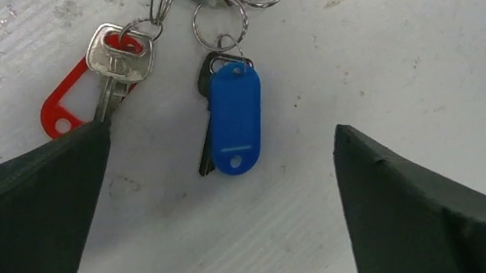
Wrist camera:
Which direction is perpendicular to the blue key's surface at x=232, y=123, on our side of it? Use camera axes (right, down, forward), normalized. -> (0.26, 0.32, -0.91)
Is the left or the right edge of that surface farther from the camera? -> The right edge.
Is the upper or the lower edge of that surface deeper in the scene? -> The lower edge.
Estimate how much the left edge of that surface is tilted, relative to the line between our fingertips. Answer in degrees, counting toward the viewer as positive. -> 15
